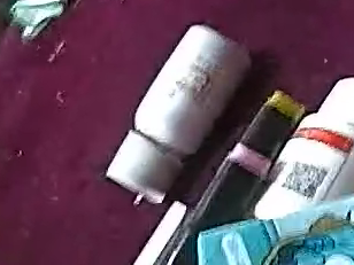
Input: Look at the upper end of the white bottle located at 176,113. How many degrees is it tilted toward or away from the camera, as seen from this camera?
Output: 2° away
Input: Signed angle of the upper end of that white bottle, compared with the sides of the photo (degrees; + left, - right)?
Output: -32
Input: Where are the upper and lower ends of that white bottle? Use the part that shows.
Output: 225,36 and 129,192
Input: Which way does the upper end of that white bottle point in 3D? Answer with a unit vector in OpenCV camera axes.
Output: [0.51, -0.86, 0.02]
